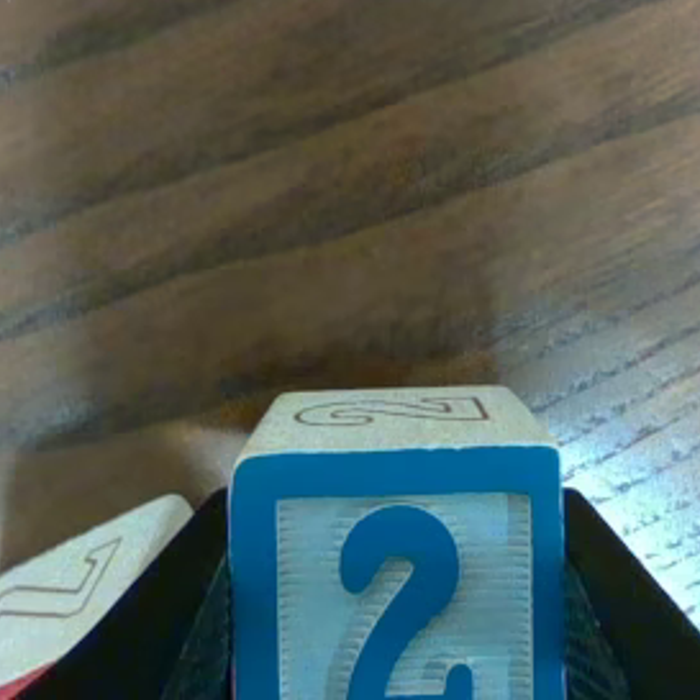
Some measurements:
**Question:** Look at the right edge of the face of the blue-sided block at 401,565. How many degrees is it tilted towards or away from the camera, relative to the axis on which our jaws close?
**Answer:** away by 2 degrees

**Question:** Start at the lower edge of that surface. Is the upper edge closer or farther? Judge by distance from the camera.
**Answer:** closer

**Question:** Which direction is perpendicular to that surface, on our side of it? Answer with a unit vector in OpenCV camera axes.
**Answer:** [-0.01, 0.15, -0.99]

